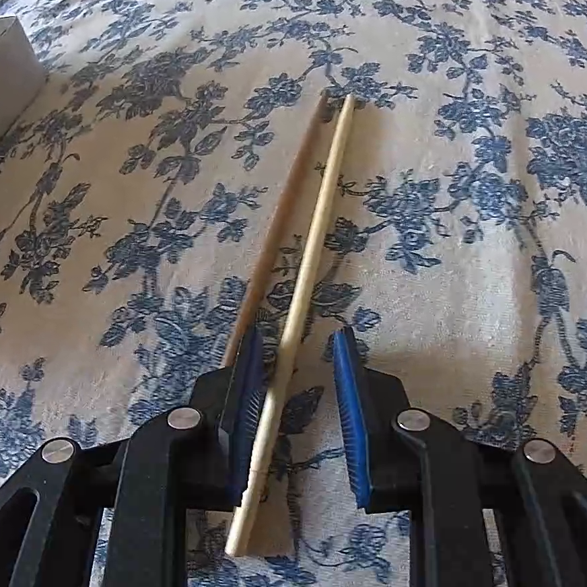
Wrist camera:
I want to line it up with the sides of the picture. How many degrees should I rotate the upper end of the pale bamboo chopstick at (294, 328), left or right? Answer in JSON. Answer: {"turn": "left", "degrees": 14}
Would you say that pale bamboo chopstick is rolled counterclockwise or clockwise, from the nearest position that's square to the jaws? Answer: clockwise
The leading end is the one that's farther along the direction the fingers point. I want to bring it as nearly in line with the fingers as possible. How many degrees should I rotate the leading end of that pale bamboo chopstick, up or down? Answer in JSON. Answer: {"turn": "down", "degrees": 45}
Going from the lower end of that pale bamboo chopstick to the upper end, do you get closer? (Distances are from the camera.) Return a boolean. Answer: false
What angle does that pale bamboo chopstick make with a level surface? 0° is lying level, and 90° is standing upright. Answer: 1 degree
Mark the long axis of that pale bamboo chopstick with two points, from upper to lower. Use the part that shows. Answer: (349, 94) and (235, 557)
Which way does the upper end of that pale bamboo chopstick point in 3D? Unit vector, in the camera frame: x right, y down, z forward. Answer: (0.23, -0.90, 0.37)
